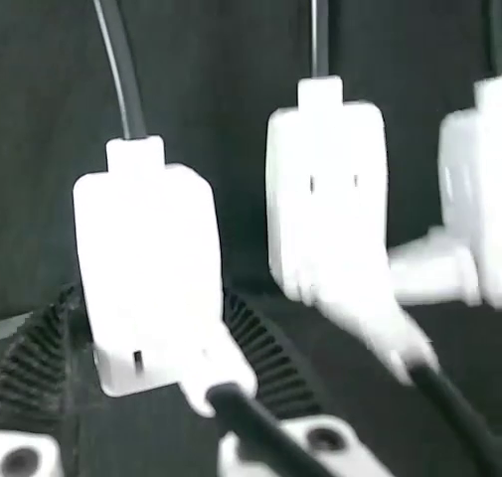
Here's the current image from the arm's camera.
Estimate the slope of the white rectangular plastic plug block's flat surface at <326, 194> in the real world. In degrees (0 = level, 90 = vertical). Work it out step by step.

Normal (right, down, forward): [0.07, 0.29, -0.95]
Up: [0.13, 0.29, -0.95]
Result: 4°

